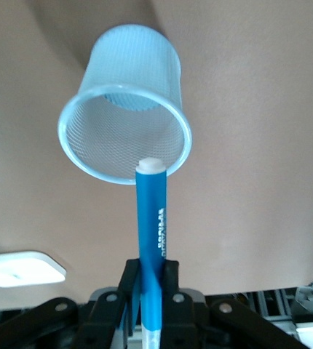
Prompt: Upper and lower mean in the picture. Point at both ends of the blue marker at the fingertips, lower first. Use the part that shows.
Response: (151, 348) and (152, 158)

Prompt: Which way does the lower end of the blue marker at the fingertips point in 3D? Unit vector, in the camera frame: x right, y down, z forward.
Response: (-0.01, 0.94, 0.34)

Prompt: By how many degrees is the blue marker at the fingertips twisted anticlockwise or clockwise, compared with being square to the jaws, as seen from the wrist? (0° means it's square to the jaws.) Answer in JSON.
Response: {"direction": "clockwise", "degrees": 3}

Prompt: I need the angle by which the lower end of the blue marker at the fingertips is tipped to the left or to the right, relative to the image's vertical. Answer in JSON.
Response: {"direction": "none", "degrees": 0}

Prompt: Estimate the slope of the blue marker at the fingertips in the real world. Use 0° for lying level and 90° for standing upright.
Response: 30 degrees

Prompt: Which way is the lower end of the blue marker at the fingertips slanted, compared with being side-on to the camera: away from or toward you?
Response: away

